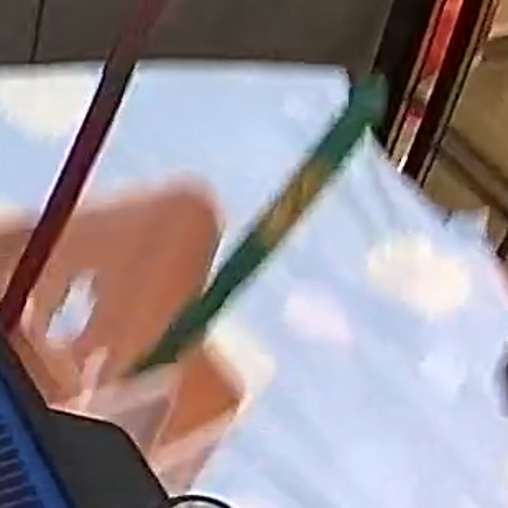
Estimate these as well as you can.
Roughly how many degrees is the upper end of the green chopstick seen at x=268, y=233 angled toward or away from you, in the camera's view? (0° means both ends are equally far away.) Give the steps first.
Ends: upper x=384, y=79; lower x=141, y=378
Axis, lower to upper (right, down, forward): x=0.64, y=-0.73, z=-0.24
Result: toward by 13 degrees
